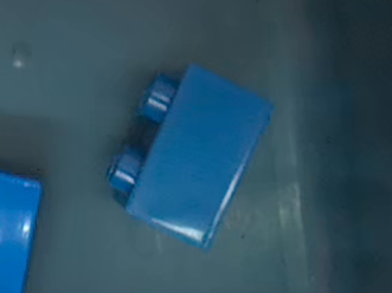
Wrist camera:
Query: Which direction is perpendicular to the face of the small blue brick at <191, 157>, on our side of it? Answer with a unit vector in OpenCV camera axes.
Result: (0.15, 0.01, -0.99)
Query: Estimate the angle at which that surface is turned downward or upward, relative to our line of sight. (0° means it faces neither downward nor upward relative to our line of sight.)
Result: downward by 1 degree
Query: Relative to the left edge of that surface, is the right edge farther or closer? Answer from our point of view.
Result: farther
